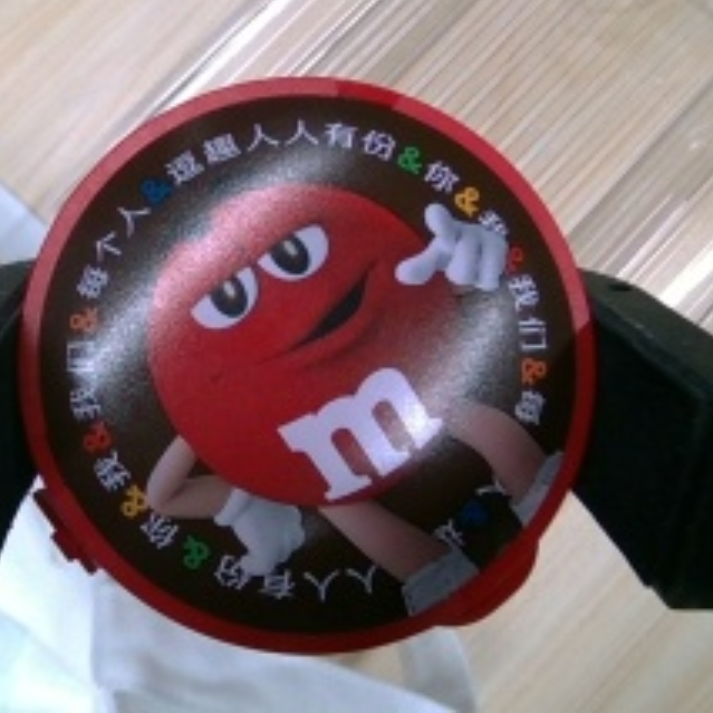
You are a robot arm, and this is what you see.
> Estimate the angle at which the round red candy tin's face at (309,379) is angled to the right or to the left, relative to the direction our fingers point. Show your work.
Normal (right, down, forward): (0.15, 0.04, -0.99)
Fingers: (-0.14, -0.36, 0.92)
Result: 0 degrees
